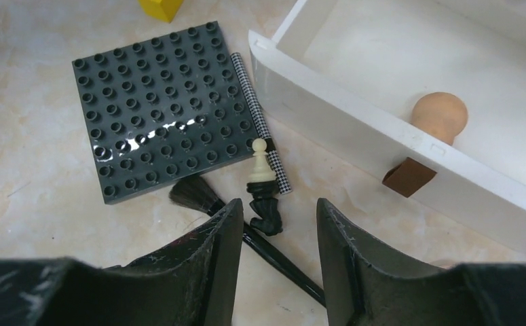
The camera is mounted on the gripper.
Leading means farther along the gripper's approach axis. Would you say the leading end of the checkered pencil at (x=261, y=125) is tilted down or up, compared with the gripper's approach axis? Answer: up
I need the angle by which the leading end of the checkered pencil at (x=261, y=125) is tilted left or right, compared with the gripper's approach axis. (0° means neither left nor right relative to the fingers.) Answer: 24 degrees left
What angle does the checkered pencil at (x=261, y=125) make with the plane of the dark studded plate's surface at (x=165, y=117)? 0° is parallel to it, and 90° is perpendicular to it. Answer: 0 degrees
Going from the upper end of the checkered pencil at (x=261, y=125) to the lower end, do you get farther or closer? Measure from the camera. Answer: closer
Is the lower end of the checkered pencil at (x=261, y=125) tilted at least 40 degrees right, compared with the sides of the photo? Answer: no
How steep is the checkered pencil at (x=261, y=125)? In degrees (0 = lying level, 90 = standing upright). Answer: 3 degrees
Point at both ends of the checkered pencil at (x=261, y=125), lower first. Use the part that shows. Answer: (x=287, y=193) and (x=233, y=53)
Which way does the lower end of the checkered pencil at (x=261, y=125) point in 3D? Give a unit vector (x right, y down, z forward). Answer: x=0.34, y=0.91, z=-0.24
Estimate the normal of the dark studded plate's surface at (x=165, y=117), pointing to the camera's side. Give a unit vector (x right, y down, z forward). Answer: x=-0.03, y=-0.25, z=-0.97
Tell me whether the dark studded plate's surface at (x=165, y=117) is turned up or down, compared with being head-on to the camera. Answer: up
